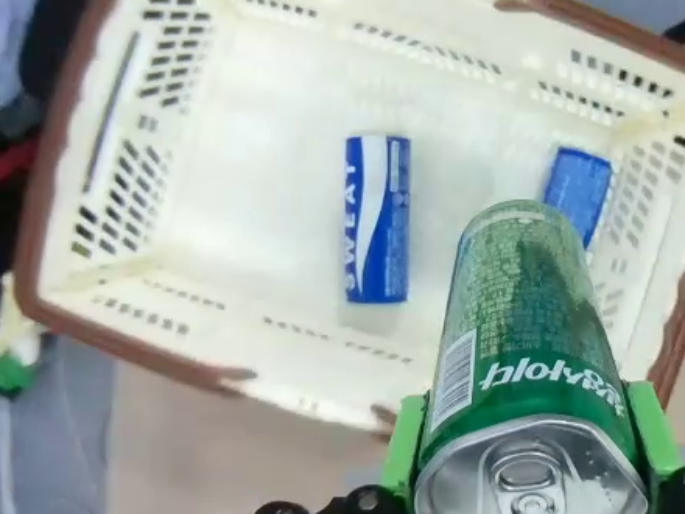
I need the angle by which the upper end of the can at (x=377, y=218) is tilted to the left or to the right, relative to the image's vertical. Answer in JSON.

{"direction": "right", "degrees": 1}

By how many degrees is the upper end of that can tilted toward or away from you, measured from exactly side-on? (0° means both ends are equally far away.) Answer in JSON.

{"direction": "toward", "degrees": 1}

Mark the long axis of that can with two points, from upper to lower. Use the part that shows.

(x=380, y=134) and (x=377, y=302)

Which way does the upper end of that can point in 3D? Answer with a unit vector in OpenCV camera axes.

[0.00, -1.00, -0.09]

